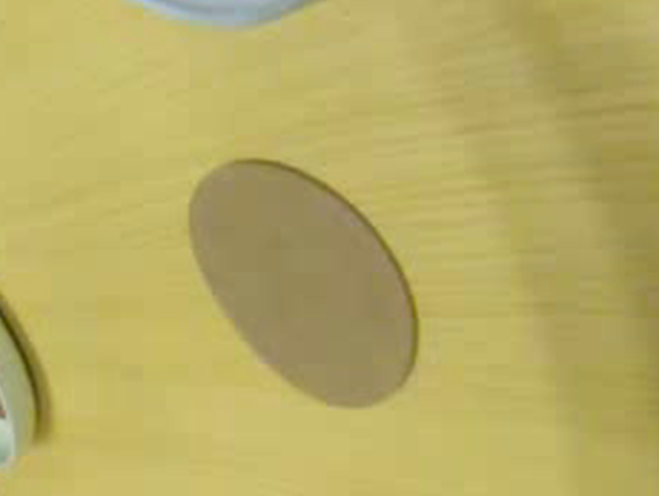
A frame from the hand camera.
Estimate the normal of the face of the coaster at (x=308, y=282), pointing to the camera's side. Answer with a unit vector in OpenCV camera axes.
x=-0.59, y=0.40, z=-0.70

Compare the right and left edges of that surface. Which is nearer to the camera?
the right edge

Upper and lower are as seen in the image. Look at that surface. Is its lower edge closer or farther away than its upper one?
farther away

